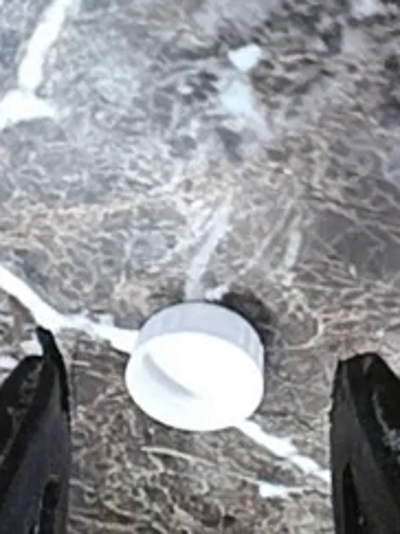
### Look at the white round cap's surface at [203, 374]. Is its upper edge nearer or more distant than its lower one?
nearer

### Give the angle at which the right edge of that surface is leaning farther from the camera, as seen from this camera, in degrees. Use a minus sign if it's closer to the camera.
-5

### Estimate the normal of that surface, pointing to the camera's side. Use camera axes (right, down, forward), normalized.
[-0.06, 0.54, -0.84]

